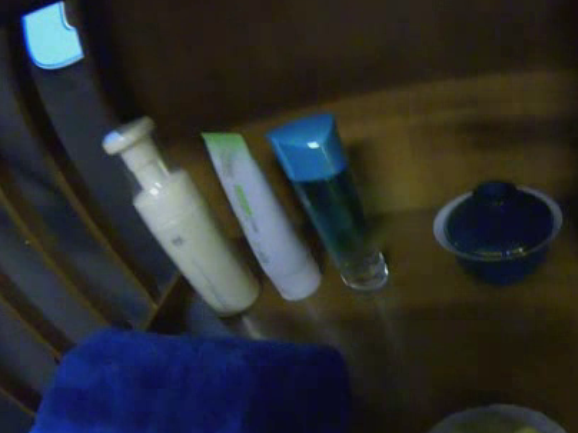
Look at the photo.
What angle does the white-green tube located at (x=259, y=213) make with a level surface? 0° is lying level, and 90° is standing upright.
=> 85 degrees
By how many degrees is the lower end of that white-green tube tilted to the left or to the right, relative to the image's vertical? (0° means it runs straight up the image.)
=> To the right by 27 degrees
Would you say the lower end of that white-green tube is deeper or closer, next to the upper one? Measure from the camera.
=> Deeper
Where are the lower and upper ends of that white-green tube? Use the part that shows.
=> (x=306, y=298) and (x=219, y=128)
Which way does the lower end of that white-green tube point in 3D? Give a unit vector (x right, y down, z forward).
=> [0.38, 0.83, 0.41]
